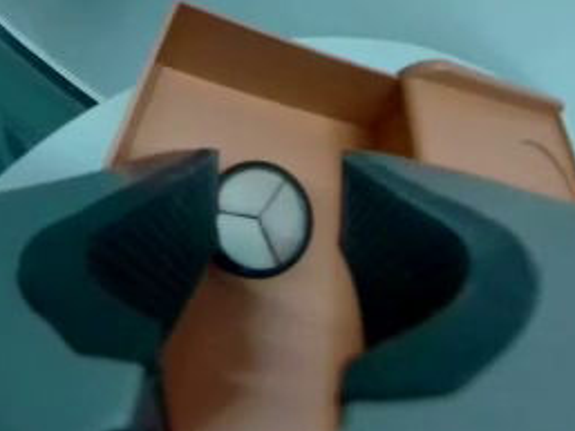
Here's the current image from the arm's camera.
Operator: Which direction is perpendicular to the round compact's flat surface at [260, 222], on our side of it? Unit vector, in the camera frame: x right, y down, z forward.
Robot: x=0.40, y=-0.14, z=-0.91
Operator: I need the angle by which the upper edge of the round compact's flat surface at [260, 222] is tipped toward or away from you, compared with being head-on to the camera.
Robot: 7° away from me
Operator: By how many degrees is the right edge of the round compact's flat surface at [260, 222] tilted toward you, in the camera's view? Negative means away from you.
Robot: -20
